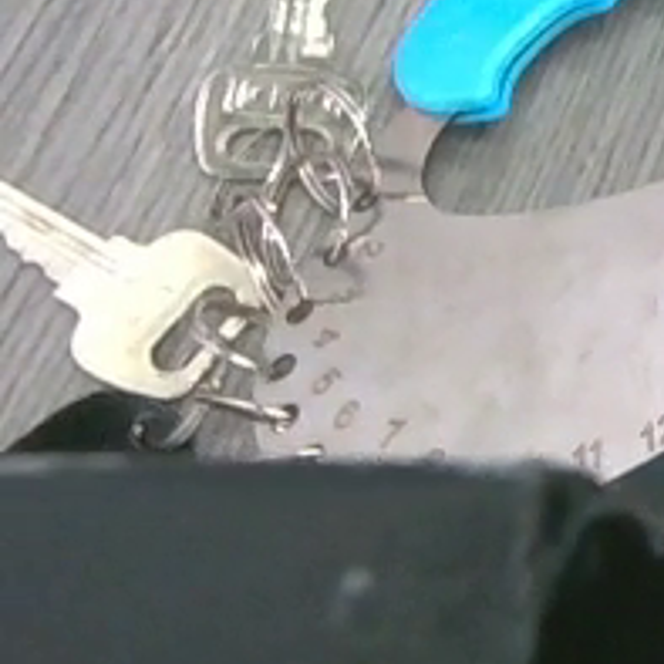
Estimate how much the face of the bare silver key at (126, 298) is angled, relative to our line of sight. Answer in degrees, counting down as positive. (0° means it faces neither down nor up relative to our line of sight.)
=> -14
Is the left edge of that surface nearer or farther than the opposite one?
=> Farther.
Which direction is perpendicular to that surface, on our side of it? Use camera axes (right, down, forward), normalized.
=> [-0.24, -0.19, -0.95]
